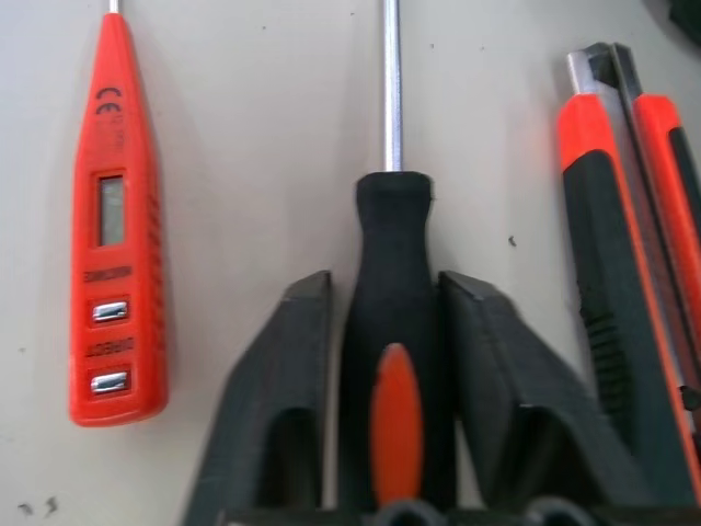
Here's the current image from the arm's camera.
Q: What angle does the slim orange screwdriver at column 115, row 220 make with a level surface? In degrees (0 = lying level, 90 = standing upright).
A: 5°.
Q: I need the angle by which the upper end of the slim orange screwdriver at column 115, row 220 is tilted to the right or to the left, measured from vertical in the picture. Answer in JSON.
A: {"direction": "none", "degrees": 0}
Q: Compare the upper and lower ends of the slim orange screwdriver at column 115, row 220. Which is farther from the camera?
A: Upper.
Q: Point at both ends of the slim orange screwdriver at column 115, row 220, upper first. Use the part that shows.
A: column 117, row 0 and column 114, row 424
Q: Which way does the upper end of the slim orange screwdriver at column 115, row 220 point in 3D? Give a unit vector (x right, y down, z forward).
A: x=-0.18, y=-0.93, z=0.34
